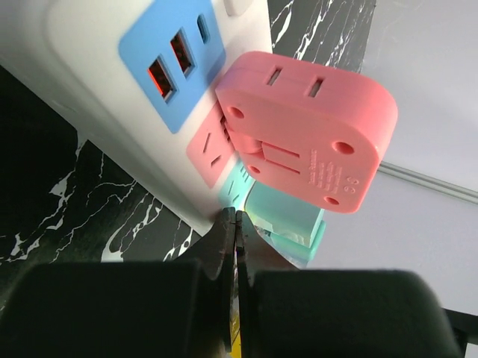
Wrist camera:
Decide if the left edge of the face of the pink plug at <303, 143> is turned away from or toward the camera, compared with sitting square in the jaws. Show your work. Normal (right, down, forward): x=-0.49, y=0.82, z=-0.31
Line between the fingertips: x=1.00, y=0.01, z=0.00
Result: Away from the camera.
